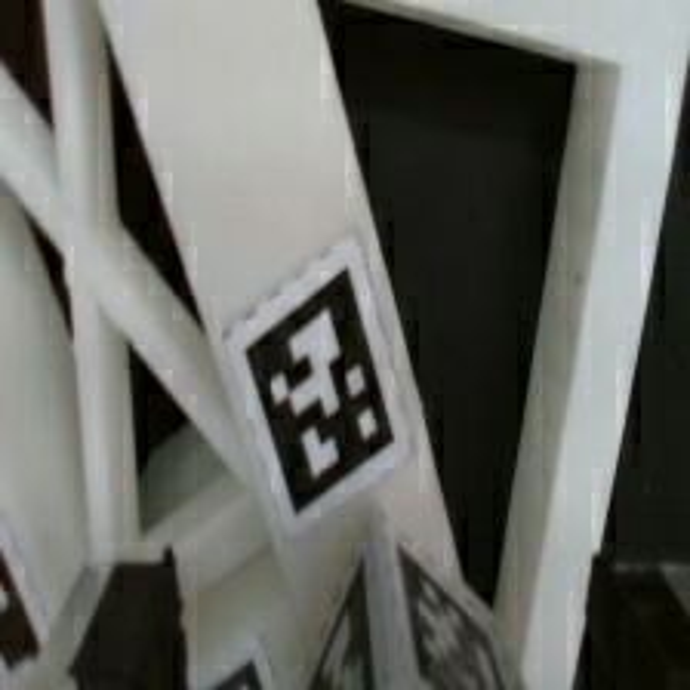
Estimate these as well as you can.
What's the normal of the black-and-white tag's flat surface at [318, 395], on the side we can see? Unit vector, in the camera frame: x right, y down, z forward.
[-0.02, 0.29, -0.96]
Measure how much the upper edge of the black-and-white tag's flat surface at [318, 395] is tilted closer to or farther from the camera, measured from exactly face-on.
Closer by 20°
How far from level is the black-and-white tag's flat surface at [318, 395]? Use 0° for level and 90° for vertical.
2°
